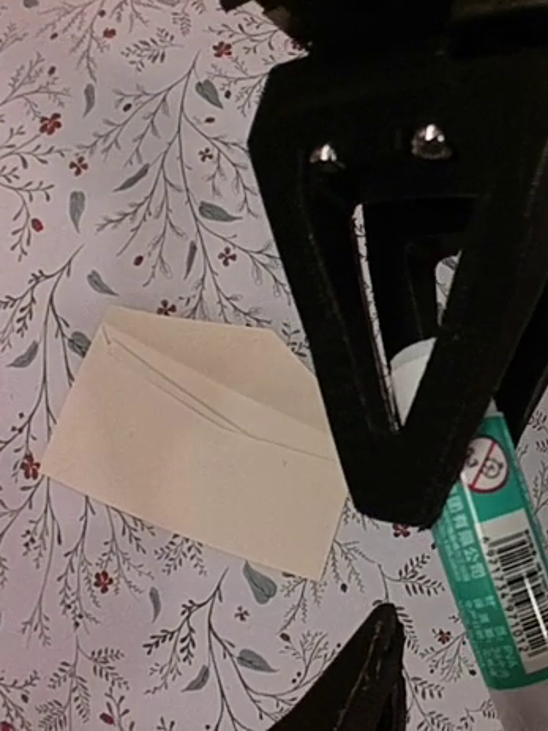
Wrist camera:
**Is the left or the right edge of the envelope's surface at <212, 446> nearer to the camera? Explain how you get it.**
Normal (right, down, forward): (0.27, -0.15, -0.95)
Result: Left

